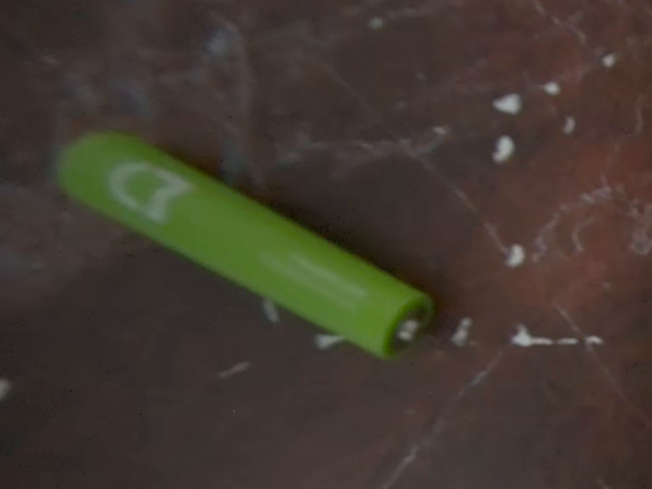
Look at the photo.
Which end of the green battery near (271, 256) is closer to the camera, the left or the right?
The right end.
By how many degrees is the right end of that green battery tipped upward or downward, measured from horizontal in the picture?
30 degrees downward.
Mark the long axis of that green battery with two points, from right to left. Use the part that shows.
(415, 339) and (72, 142)
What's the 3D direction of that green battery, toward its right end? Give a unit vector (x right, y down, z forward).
[0.72, 0.48, -0.49]
